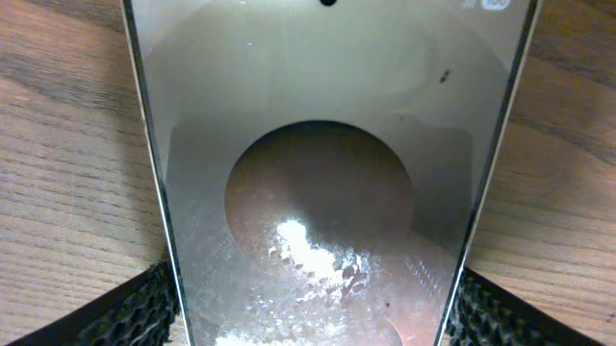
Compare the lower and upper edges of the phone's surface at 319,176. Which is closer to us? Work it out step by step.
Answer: Normal (right, down, forward): x=-0.01, y=0.42, z=-0.91
Result: the upper edge
